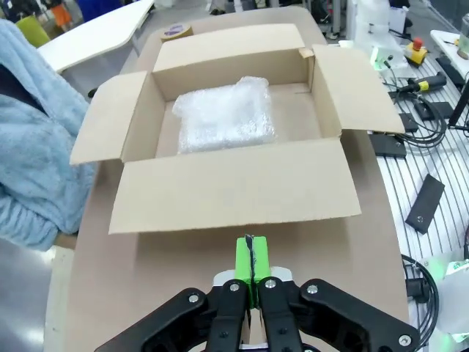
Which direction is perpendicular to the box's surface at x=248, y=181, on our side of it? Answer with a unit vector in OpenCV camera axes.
[-0.17, -0.52, -0.84]
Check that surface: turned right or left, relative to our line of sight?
left
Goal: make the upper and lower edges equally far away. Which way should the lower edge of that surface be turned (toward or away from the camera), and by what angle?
turn it 31 deg away from the camera
